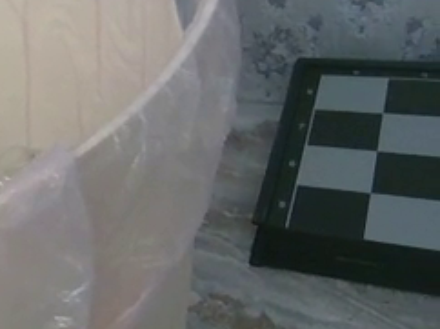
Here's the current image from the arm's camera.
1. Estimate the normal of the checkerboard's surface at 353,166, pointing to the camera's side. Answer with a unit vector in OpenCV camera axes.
[0.01, -0.73, -0.68]
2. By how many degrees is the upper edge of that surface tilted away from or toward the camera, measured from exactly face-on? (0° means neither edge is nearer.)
47 degrees away from the camera
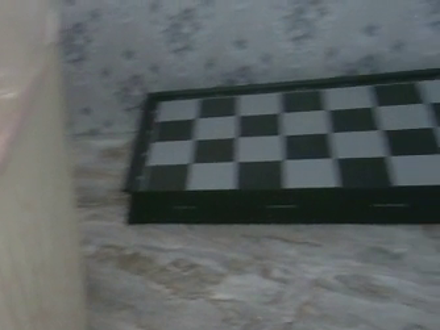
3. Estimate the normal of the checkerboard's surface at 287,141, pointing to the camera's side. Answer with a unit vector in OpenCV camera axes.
[0.01, -0.82, -0.57]
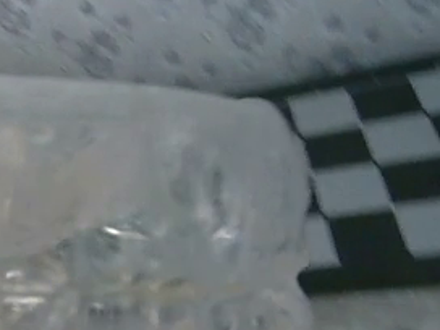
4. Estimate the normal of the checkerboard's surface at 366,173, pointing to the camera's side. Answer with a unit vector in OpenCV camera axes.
[-0.06, -0.67, -0.74]
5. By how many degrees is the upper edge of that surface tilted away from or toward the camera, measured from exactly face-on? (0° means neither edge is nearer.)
41 degrees away from the camera
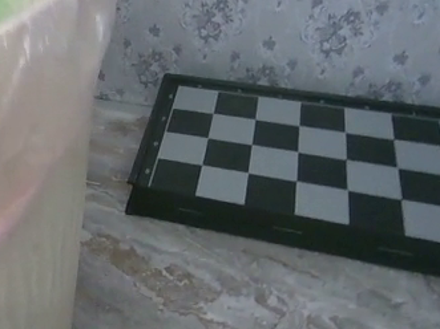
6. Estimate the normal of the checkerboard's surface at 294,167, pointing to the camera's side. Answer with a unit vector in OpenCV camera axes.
[0.17, -0.74, -0.65]
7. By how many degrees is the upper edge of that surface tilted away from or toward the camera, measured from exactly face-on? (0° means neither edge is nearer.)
49 degrees away from the camera
